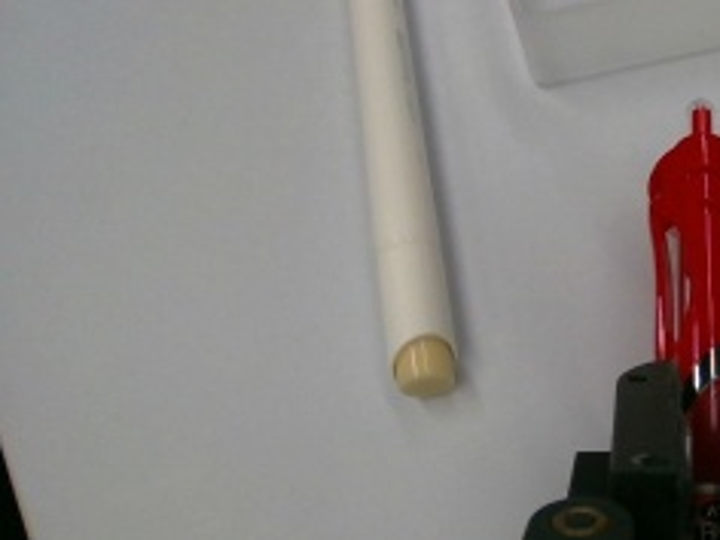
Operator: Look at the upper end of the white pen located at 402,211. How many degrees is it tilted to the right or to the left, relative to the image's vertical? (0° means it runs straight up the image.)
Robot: 7° left
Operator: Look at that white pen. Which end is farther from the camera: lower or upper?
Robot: upper
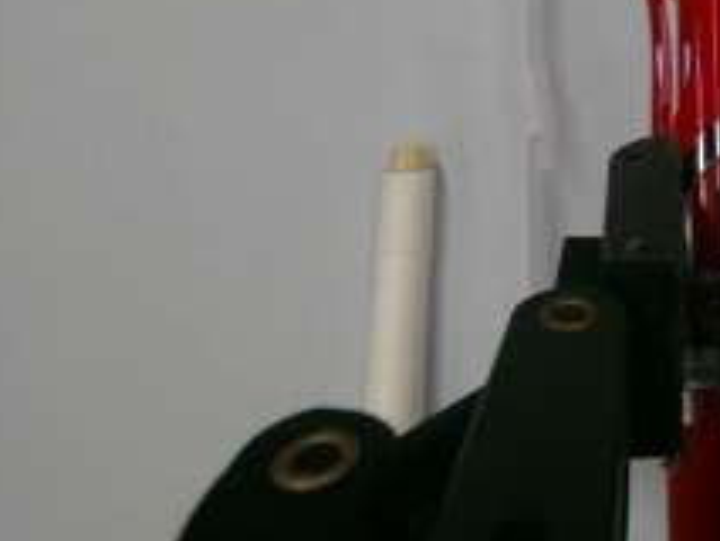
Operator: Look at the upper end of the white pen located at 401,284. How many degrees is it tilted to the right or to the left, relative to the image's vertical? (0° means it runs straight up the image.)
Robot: 4° right
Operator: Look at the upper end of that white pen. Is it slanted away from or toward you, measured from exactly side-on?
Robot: away
